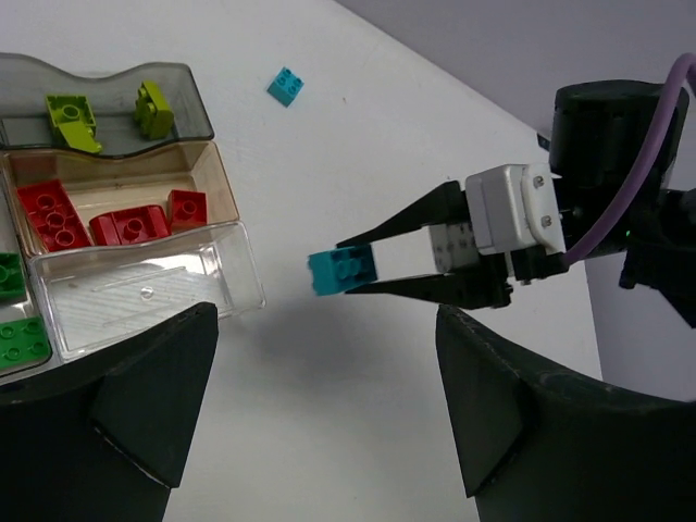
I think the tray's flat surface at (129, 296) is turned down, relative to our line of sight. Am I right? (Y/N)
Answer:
N
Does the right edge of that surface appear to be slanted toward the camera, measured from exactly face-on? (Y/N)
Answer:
N
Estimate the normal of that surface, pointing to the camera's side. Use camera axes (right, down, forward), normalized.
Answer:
(0.57, -0.25, -0.78)
